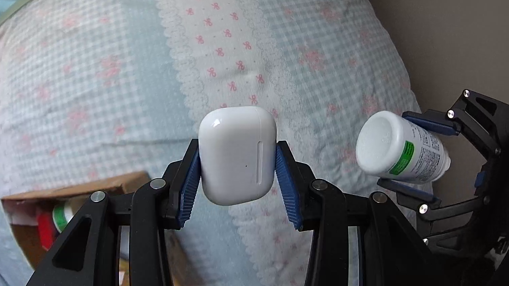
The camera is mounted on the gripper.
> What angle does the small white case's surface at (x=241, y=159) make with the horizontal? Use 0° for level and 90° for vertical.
11 degrees
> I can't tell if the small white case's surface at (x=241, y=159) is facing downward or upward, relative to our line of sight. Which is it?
downward
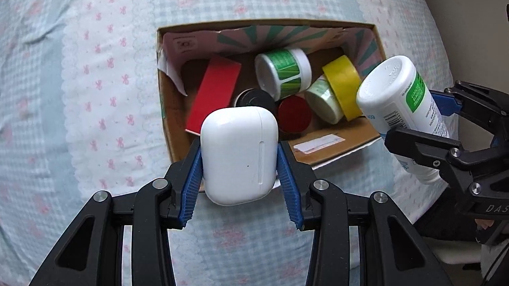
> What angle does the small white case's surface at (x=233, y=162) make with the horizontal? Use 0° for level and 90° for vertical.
6 degrees
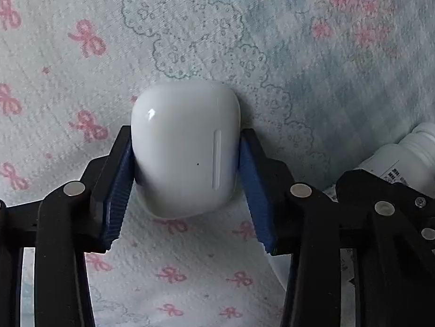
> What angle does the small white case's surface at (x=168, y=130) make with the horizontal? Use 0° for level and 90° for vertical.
7 degrees
